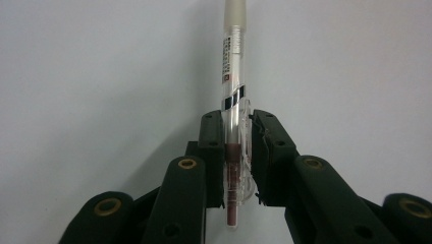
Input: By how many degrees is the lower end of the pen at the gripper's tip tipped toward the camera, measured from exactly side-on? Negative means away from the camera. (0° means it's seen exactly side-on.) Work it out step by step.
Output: Ends: lower [239, 228]; upper [232, 0]
Axis, upper to lower (right, down, forward): [0.02, 0.99, -0.10]
Result: 9
